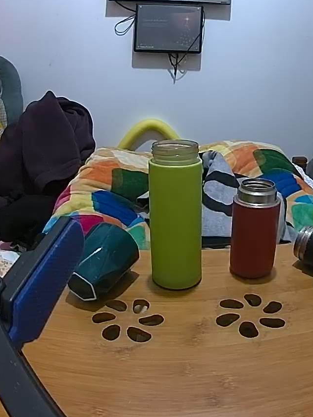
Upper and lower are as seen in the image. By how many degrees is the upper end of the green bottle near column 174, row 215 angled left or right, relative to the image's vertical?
1° left
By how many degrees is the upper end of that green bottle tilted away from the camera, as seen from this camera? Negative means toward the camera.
-24
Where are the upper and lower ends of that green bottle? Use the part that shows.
column 173, row 140 and column 177, row 289
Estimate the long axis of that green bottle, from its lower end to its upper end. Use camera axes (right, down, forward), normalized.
[-0.03, -0.93, -0.37]
